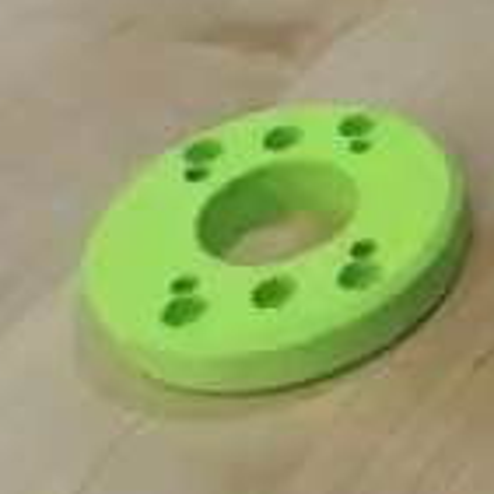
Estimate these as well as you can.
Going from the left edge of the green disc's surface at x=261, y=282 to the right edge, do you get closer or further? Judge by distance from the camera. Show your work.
Normal (right, down, forward): x=-0.26, y=-0.68, z=-0.69
Result: Closer

